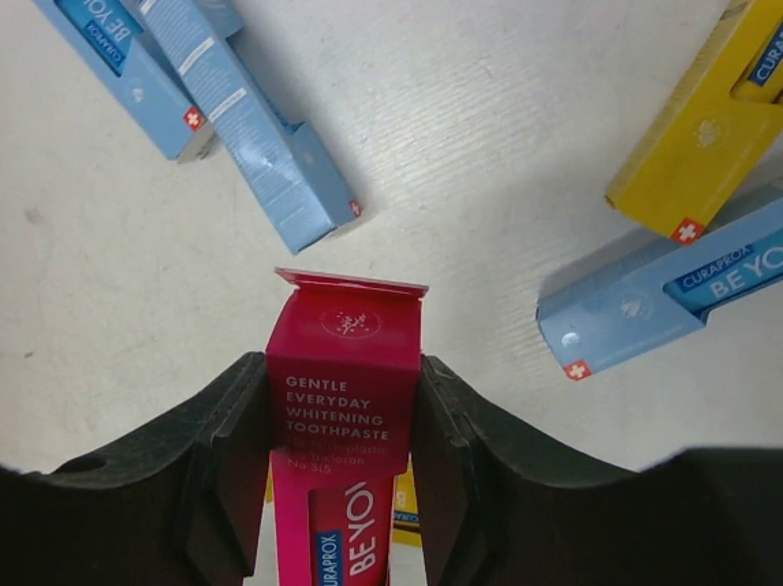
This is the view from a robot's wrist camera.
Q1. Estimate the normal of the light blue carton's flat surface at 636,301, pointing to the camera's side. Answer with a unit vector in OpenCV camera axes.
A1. x=-0.31, y=0.29, z=-0.91

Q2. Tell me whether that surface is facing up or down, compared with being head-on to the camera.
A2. down

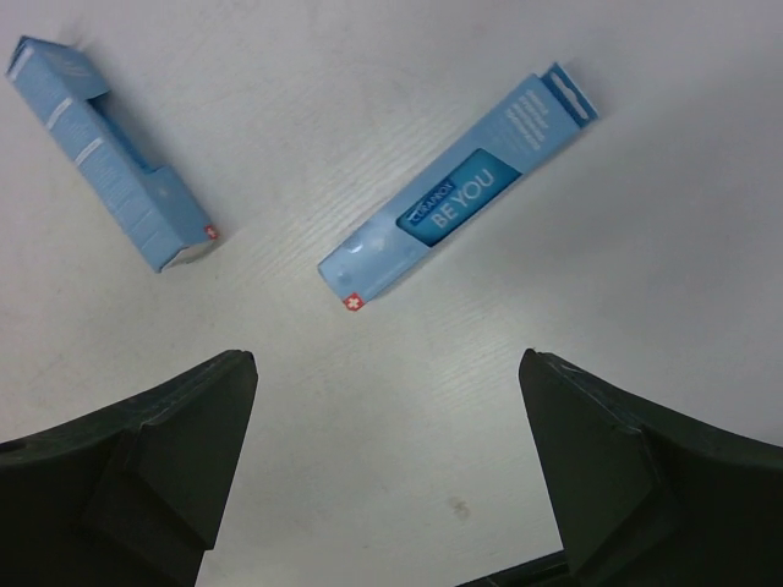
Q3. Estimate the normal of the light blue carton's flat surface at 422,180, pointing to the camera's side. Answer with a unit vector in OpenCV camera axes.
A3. x=-0.24, y=0.24, z=-0.94

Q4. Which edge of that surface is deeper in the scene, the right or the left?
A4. the left edge

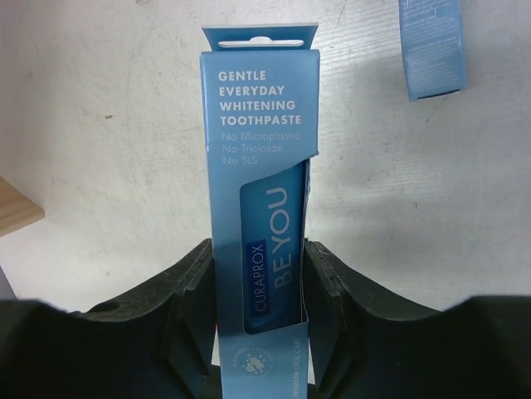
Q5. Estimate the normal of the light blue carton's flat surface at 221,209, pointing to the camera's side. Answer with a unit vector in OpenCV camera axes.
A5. x=0.01, y=0.29, z=-0.96

